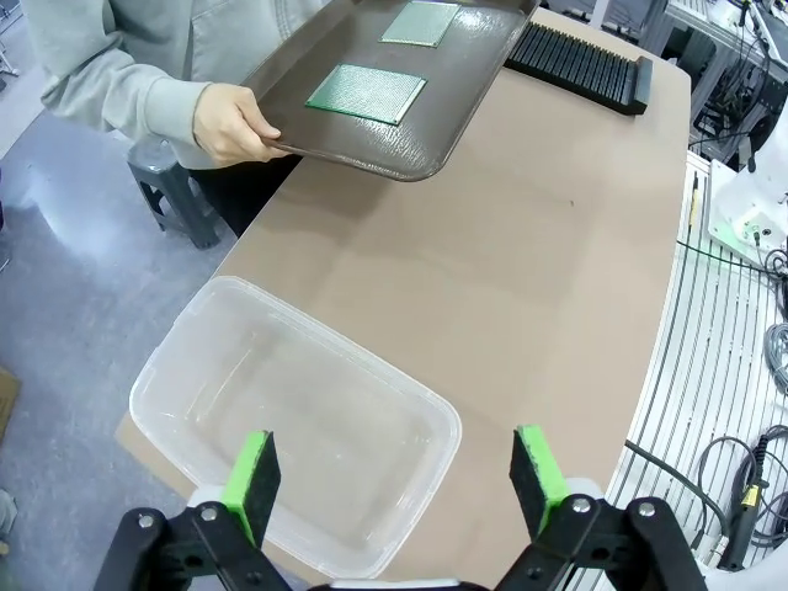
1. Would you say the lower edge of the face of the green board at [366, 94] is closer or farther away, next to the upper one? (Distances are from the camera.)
Closer
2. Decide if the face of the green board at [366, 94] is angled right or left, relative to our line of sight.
Left
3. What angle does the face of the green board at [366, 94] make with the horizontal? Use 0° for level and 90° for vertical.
9 degrees
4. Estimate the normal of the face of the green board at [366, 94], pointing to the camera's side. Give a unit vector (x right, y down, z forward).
(-0.16, -0.40, -0.90)
